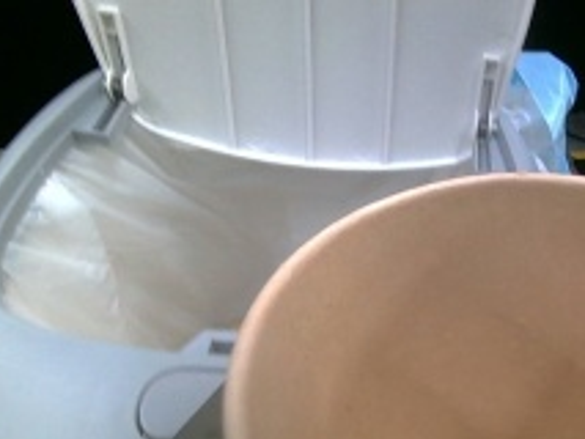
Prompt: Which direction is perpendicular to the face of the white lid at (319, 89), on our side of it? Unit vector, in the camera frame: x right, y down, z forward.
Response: (-0.19, 0.52, -0.83)

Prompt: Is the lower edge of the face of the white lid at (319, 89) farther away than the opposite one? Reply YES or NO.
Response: YES

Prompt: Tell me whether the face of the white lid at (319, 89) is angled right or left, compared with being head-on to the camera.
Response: Left

